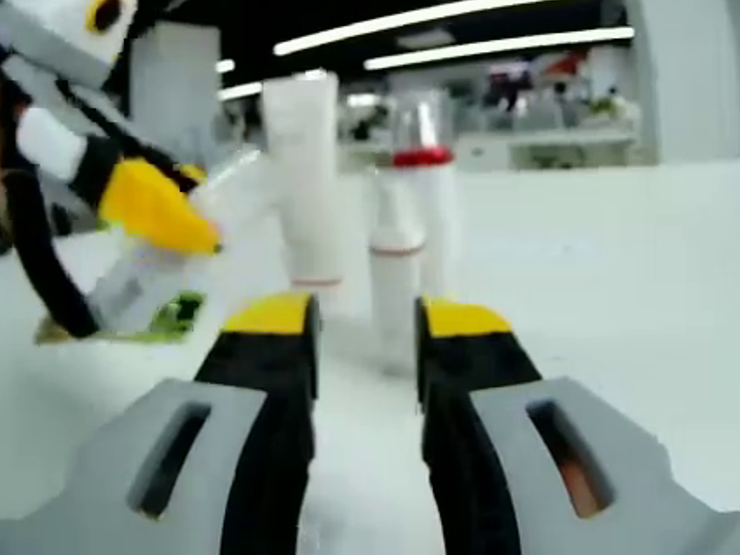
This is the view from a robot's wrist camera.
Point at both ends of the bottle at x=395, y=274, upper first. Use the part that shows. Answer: x=393, y=173 and x=396, y=374
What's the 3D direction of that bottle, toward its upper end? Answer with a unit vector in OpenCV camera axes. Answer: (-0.03, -0.96, -0.29)
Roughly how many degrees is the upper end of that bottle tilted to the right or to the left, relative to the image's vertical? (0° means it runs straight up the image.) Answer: 1° left
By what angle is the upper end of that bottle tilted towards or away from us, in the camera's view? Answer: 18° towards
